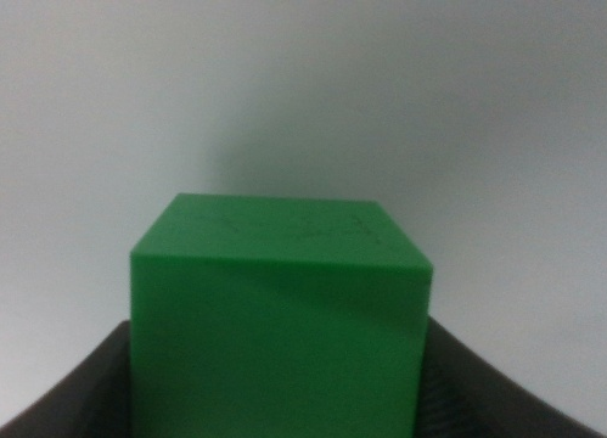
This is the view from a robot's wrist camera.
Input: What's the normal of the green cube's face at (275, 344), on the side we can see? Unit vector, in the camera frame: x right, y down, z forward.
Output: (0.11, 0.16, -0.98)
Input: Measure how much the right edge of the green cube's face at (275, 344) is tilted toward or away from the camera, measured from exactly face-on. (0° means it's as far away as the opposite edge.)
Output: 4 degrees away
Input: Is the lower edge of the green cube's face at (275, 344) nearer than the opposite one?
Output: no
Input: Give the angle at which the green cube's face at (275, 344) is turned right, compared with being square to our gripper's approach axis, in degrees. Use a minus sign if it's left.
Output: 1
